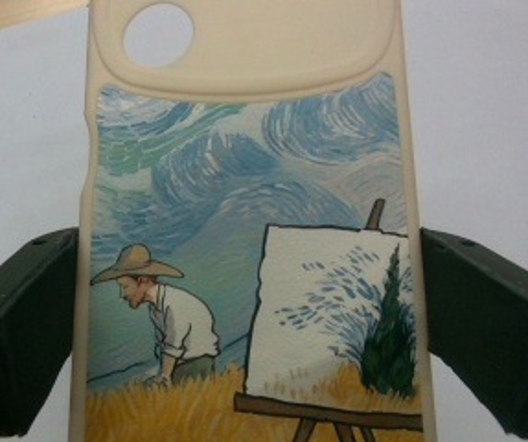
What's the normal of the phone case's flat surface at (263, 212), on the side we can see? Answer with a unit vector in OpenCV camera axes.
(0.12, -0.15, -0.98)
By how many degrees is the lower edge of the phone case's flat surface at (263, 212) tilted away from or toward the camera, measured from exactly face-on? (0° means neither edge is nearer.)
10 degrees toward the camera
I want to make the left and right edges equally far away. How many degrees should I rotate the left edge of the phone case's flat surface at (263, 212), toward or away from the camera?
Turn it 7 degrees away from the camera
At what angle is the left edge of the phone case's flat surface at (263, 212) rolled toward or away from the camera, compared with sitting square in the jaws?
0 degrees
